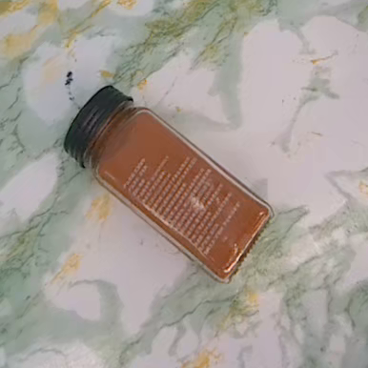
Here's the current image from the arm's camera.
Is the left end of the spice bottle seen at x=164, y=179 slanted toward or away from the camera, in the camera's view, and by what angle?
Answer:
9° away from the camera
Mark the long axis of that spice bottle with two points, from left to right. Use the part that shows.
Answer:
x=82, y=107 and x=249, y=253
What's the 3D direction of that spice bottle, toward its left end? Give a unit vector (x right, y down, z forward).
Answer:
(-0.77, -0.62, 0.12)
